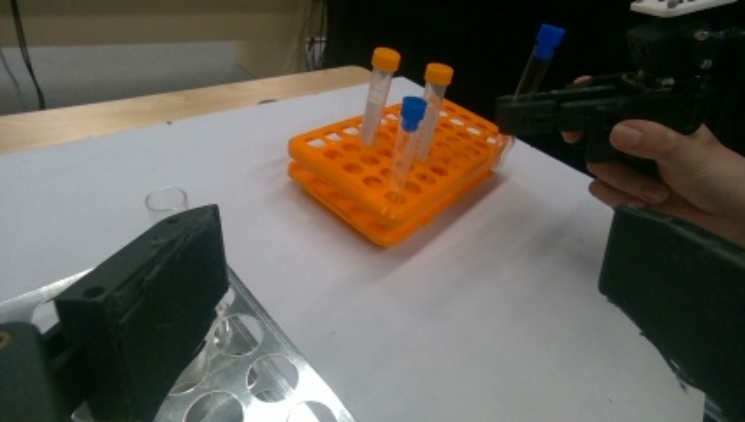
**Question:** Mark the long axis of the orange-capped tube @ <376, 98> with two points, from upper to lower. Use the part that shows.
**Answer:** <389, 48> and <365, 144>

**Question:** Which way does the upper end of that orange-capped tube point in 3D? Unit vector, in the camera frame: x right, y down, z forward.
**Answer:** (0.22, -0.74, -0.64)

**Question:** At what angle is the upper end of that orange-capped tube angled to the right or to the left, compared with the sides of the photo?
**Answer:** to the right by 14°

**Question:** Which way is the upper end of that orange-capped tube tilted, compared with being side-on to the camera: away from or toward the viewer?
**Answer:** toward the viewer

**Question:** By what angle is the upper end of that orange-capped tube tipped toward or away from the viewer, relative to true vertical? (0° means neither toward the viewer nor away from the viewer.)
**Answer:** toward the viewer by 2°

